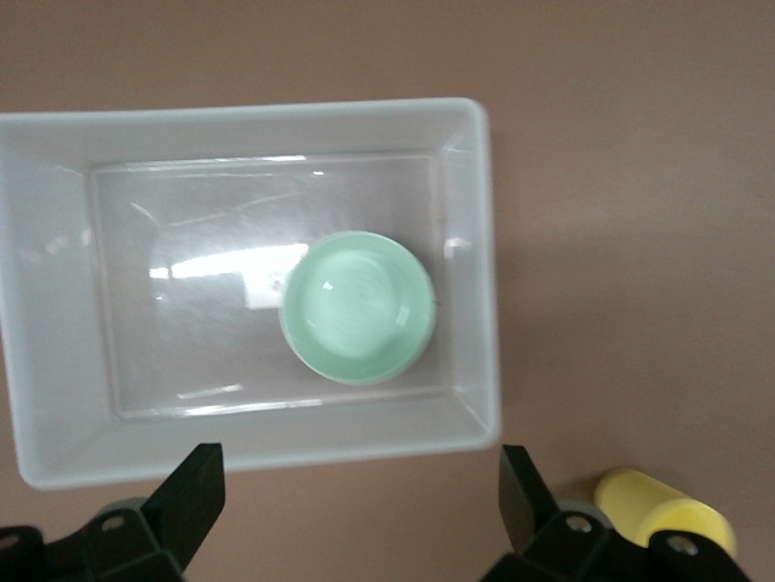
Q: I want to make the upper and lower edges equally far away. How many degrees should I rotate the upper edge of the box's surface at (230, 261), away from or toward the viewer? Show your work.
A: Normal (right, down, forward): x=0.09, y=0.06, z=-0.99
Result: 0°
